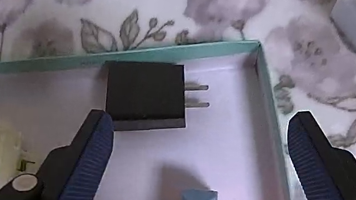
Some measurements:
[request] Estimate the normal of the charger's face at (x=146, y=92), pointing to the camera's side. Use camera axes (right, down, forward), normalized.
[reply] [-0.03, -0.33, -0.94]
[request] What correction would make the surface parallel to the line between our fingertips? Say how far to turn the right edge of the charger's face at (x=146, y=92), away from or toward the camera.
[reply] Turn it toward the camera by 1 degree.
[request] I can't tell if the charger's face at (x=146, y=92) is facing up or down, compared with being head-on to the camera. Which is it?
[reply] Up.
